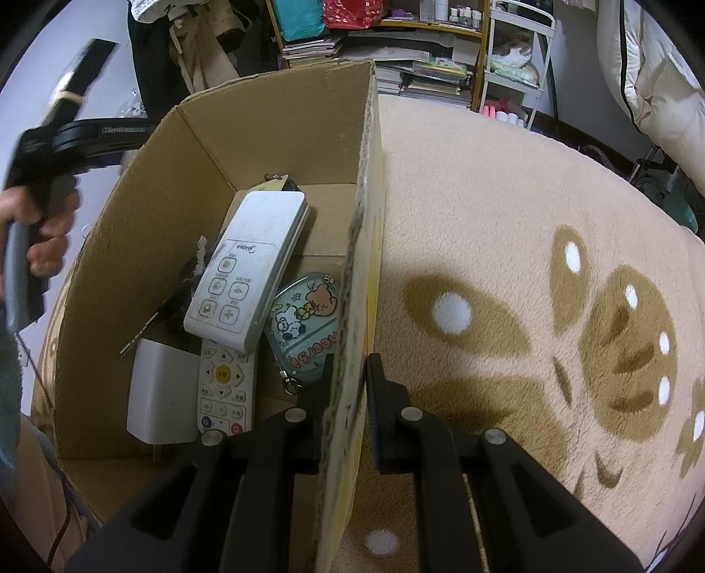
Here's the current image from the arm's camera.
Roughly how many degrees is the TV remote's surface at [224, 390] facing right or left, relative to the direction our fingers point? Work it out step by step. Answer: Normal (right, down, forward): (-0.07, -0.30, -0.95)
Fingers: (0.00, -0.24, 0.97)
Result: 5° left.
